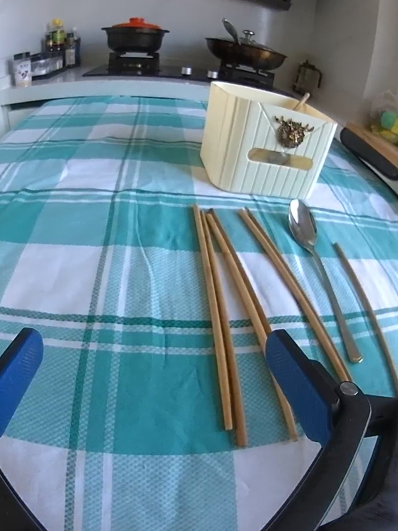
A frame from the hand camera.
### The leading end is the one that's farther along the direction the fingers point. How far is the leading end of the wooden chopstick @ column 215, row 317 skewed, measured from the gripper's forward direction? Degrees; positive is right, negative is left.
1

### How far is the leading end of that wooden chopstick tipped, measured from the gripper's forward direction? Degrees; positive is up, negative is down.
30

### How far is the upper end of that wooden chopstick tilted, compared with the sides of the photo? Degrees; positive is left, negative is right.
8

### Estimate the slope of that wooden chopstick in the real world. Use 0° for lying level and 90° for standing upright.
0 degrees

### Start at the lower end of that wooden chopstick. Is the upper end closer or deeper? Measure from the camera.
deeper

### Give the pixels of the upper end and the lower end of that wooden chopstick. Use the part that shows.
column 195, row 204 and column 228, row 430

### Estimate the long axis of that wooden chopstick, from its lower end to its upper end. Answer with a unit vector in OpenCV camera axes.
(-0.11, -0.74, 0.67)

